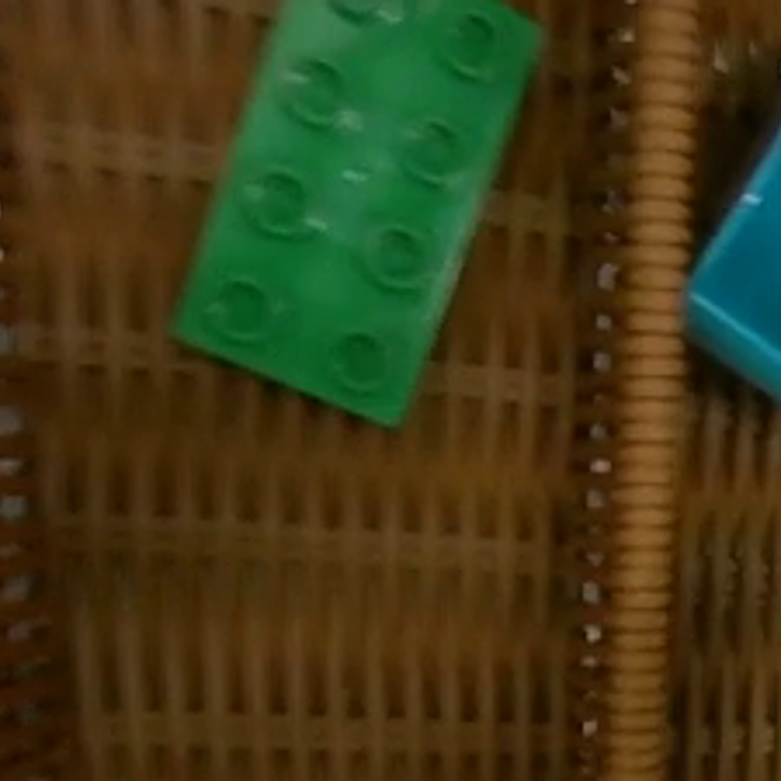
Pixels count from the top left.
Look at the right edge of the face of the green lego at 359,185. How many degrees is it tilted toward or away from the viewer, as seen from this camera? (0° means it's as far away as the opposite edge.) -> 0 degrees
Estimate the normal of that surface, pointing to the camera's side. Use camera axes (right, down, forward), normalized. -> [0.00, 0.01, -1.00]
